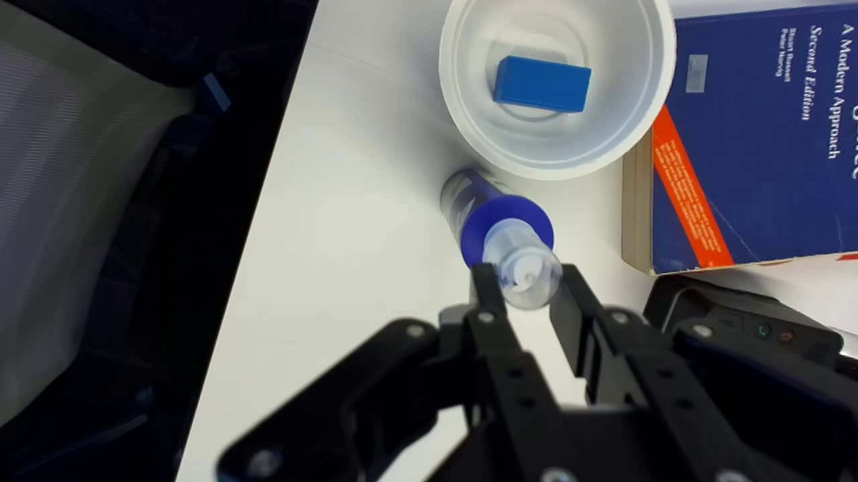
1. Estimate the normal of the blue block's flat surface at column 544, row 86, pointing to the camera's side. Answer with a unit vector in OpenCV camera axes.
[0.02, 0.34, -0.94]
